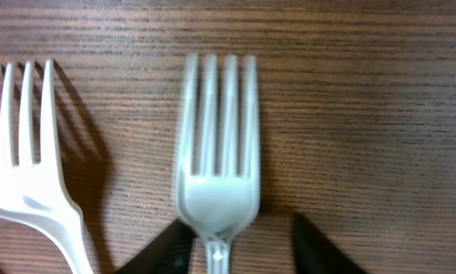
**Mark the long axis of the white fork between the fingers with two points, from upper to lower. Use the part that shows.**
240,54 and 206,273

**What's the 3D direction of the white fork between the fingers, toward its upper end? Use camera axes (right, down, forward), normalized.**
x=0.15, y=-0.98, z=-0.09

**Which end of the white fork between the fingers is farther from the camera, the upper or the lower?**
The lower end.

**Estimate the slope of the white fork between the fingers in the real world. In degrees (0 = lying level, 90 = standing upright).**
11°.

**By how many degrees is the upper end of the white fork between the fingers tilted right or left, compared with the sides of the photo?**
Right by 9°.

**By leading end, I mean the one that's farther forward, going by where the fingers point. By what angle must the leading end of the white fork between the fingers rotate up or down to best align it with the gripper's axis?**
Turn it down by 69°.

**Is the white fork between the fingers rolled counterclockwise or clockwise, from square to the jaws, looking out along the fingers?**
Clockwise.

